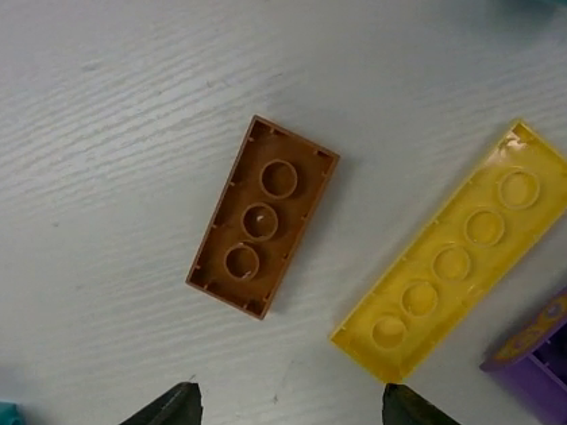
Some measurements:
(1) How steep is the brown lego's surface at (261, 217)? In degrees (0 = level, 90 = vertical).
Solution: 1 deg
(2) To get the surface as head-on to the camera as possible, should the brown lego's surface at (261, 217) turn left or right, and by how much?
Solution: turn it 11 deg right
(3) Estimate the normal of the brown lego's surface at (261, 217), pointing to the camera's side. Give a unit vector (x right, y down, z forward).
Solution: x=-0.16, y=0.10, z=-0.98
